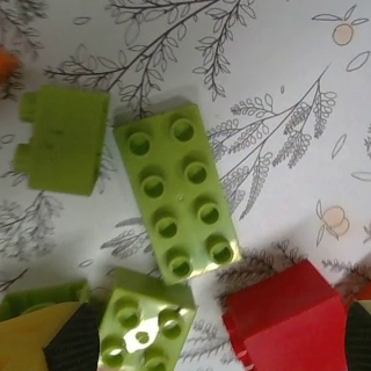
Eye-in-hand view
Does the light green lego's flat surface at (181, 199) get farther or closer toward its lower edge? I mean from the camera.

Farther.

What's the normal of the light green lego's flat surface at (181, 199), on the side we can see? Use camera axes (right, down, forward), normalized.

[0.07, 0.24, -0.97]

